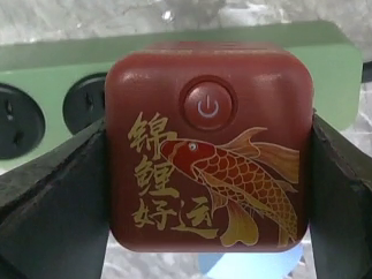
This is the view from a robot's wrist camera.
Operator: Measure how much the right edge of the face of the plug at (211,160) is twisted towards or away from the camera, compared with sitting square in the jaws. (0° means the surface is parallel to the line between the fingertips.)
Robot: away by 3 degrees
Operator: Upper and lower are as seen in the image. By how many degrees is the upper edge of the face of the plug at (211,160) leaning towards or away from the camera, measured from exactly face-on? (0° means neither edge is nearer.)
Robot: towards by 11 degrees
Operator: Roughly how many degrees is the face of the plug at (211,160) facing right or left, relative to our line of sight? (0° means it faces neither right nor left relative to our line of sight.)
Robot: 0 degrees
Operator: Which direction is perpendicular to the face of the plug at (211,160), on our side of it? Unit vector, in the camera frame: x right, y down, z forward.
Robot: (-0.05, 0.14, -0.99)
